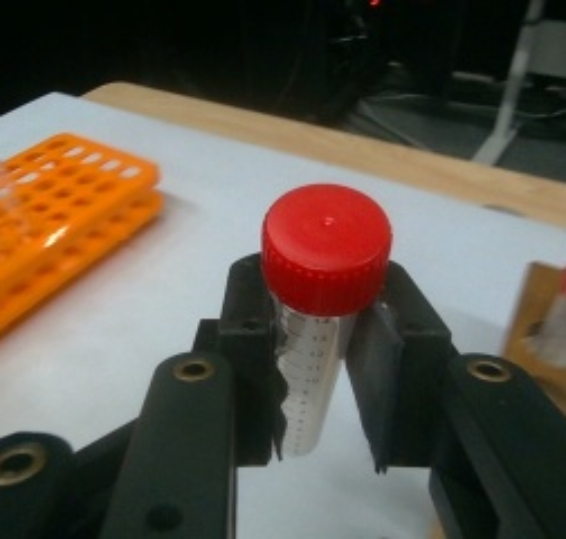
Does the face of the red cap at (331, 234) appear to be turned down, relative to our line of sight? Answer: no
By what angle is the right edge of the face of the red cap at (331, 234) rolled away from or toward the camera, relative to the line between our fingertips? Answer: away by 2 degrees
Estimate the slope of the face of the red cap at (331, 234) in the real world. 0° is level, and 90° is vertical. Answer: 12 degrees
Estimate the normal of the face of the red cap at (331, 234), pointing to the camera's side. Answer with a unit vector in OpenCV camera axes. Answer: [0.07, -0.61, -0.79]
